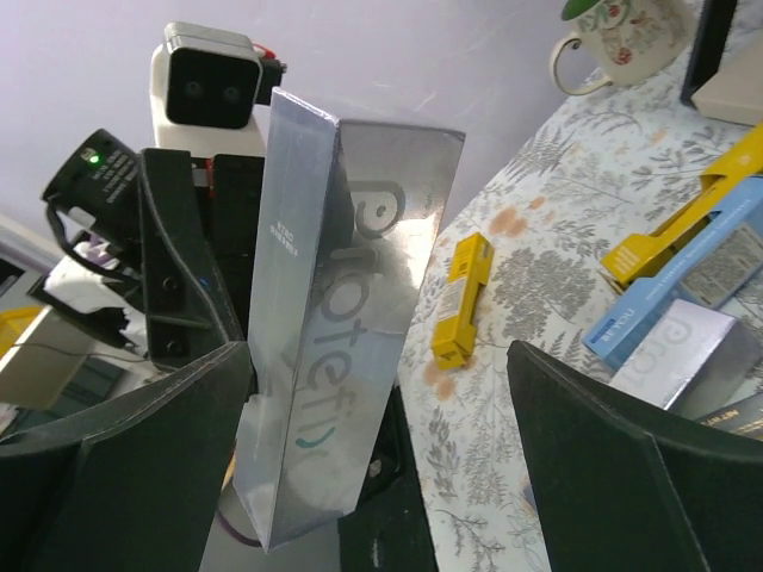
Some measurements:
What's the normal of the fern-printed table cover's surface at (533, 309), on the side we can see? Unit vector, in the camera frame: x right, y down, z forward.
(-0.75, -0.55, -0.37)
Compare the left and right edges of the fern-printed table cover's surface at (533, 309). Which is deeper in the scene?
left
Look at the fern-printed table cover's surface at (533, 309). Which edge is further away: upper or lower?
upper
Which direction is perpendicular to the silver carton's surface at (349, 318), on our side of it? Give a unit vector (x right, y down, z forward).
(0.42, 0.51, -0.75)
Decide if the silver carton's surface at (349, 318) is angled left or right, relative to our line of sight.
right
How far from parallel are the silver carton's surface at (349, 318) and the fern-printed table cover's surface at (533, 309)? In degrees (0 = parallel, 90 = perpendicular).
72°
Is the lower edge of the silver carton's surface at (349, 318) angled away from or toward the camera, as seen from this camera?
away
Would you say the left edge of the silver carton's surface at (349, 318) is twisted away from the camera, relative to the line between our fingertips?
nope
